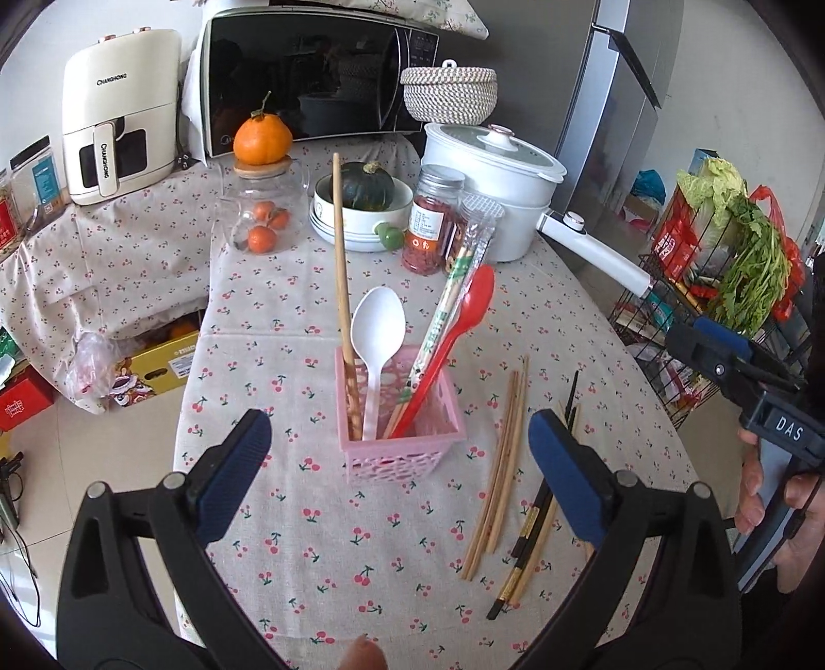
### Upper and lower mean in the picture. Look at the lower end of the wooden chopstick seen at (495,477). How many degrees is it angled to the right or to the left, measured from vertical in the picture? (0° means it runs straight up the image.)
left by 13°

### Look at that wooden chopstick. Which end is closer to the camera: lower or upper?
lower

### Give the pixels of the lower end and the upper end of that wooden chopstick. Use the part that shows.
(466,580) and (514,371)

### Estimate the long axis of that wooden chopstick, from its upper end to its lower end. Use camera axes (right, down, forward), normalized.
[-0.31, 0.66, -0.68]

